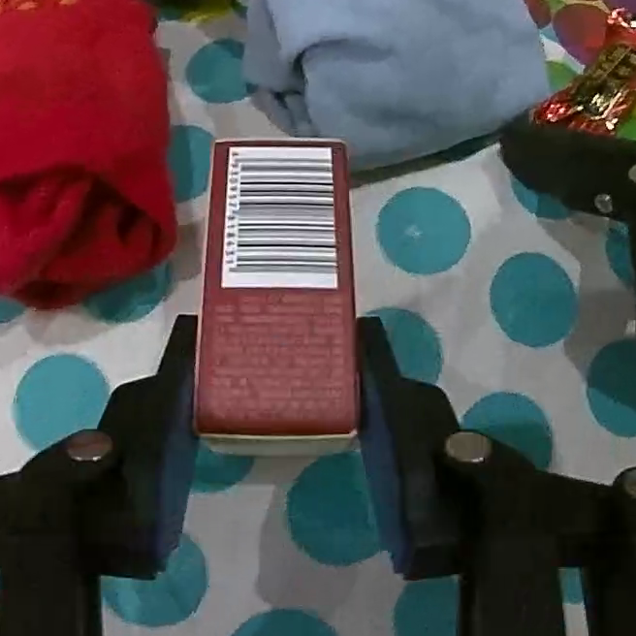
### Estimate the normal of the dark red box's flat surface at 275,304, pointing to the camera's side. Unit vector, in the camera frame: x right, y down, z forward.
x=0.04, y=-0.28, z=-0.96

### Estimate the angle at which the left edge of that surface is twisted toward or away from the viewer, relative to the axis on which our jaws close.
2° away.

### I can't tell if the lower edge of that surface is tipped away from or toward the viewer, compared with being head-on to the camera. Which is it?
Toward.

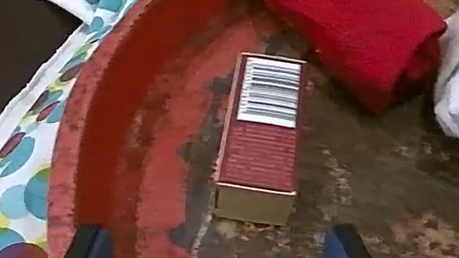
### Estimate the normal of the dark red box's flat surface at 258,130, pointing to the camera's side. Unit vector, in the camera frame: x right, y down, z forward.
x=0.04, y=-0.54, z=-0.84

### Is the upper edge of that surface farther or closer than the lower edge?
Farther.

